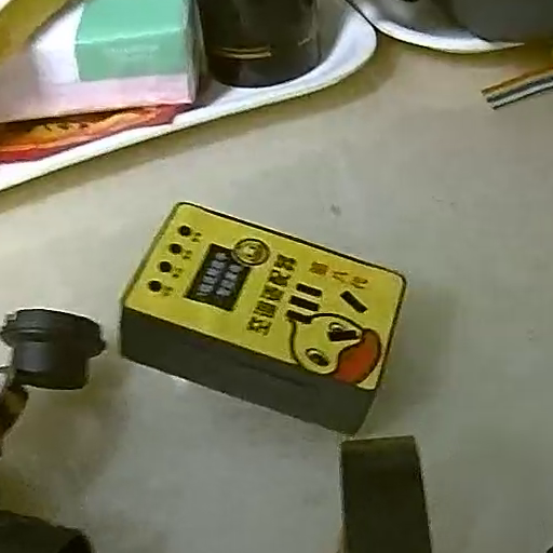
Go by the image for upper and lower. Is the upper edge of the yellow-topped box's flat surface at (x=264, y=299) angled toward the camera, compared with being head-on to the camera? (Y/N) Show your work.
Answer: Normal (right, down, forward): [0.15, -0.65, -0.75]
Result: N
